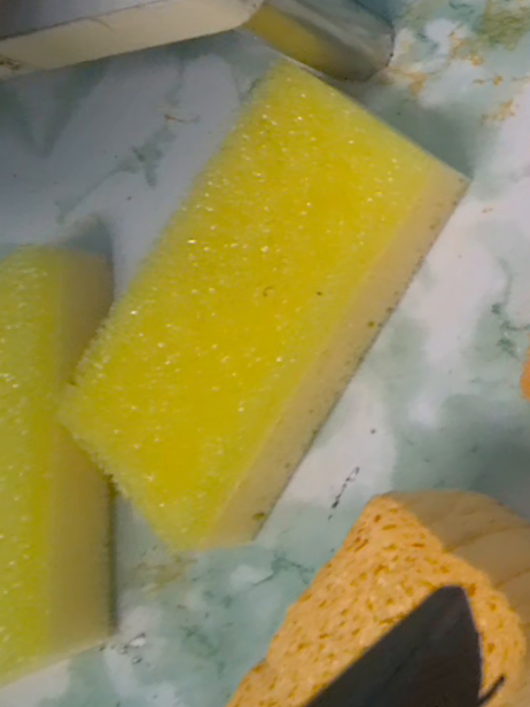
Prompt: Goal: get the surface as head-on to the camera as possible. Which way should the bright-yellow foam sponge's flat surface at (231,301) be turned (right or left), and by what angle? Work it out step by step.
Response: Normal (right, down, forward): x=-0.77, y=-0.12, z=-0.63
Result: turn it 52° right

